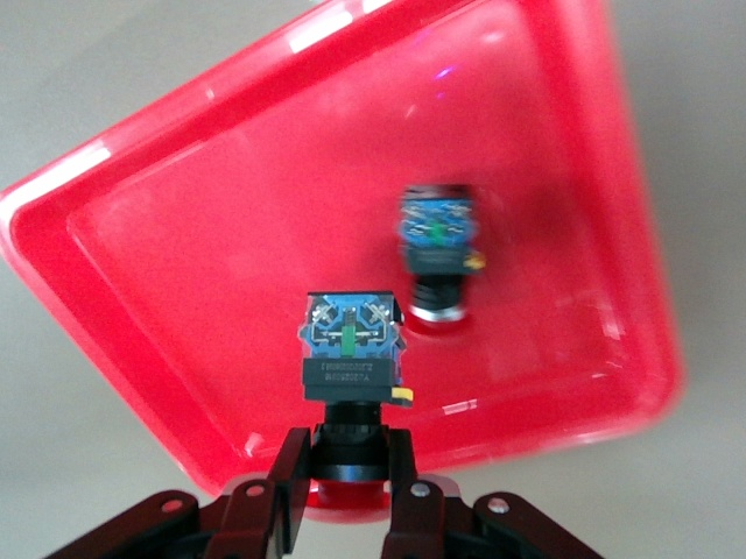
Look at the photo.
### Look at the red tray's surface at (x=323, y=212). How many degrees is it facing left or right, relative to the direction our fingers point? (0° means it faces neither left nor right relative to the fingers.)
Left by 8°.

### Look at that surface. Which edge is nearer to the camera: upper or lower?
The upper edge.

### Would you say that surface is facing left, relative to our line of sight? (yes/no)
Yes.

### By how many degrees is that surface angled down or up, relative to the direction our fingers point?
Down by 24°.

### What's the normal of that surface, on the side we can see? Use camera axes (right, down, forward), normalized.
(-0.13, 0.47, -0.87)

